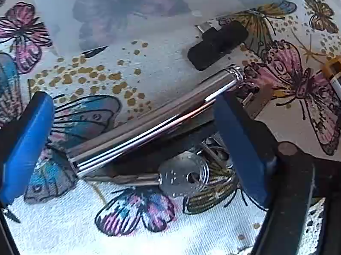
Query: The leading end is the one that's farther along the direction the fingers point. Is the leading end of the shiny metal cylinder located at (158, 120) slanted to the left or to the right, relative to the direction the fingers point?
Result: right
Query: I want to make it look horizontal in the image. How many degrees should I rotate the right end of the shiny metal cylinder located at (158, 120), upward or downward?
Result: turn it down by 29 deg
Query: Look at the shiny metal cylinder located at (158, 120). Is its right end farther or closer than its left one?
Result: farther
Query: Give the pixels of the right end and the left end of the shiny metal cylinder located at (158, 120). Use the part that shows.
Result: (242, 69) and (70, 164)
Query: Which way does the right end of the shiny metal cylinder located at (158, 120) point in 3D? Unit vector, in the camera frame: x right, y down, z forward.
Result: x=0.83, y=-0.49, z=0.27
